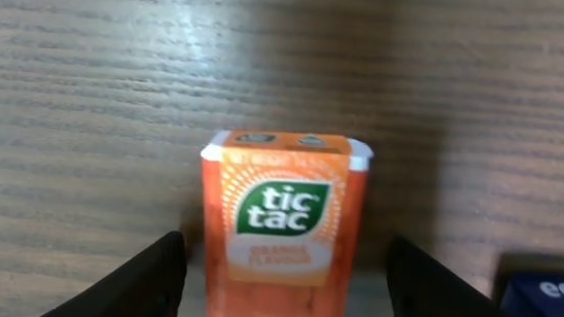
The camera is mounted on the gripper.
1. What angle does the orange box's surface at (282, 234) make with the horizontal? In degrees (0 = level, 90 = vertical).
2°
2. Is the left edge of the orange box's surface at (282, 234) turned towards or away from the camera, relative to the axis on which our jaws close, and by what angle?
towards the camera by 3°
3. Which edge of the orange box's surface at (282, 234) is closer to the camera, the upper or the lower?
the upper edge
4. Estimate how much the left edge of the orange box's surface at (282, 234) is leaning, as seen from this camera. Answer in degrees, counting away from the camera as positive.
0
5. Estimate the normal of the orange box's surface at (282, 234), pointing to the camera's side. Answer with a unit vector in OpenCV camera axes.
[-0.01, 0.37, -0.93]
